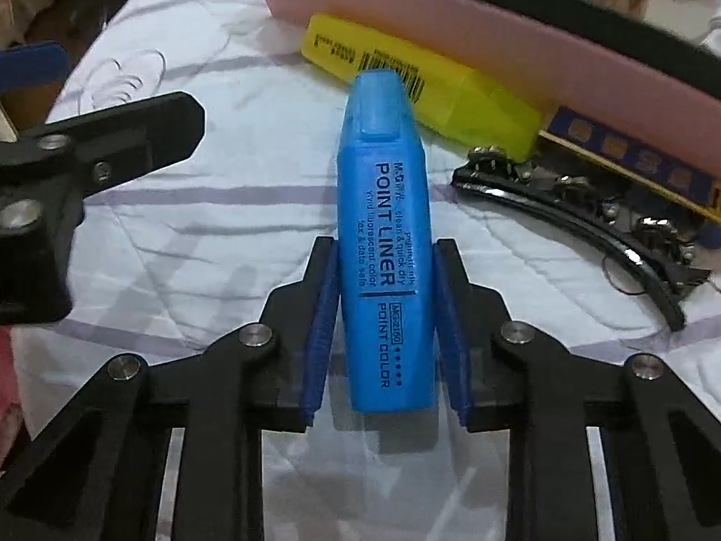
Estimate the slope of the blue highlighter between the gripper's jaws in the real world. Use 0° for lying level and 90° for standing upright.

5 degrees.

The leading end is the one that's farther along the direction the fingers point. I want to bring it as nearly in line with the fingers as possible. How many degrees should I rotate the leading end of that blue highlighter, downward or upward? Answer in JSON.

{"turn": "down", "degrees": 48}

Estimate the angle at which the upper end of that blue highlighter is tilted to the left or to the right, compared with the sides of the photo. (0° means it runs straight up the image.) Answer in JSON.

{"direction": "left", "degrees": 4}

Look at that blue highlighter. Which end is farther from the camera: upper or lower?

The upper end.

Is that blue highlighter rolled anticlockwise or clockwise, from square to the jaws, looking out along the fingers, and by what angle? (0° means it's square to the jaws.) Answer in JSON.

{"direction": "anticlockwise", "degrees": 5}

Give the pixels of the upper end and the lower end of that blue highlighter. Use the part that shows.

(x=372, y=70) and (x=393, y=411)

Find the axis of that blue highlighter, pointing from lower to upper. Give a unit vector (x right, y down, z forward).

[-0.04, -0.98, 0.19]

